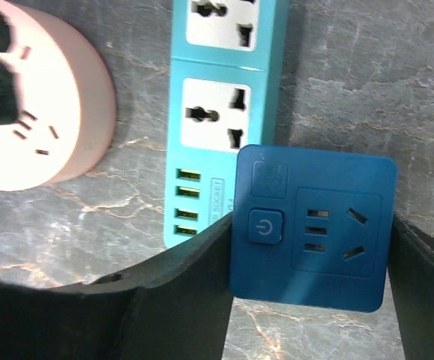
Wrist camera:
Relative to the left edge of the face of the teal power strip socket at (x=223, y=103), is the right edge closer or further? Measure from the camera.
closer
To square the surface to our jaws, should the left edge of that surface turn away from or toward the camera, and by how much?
turn it 4° toward the camera
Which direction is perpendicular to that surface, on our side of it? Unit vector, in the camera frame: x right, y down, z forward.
[-0.35, 0.20, -0.92]
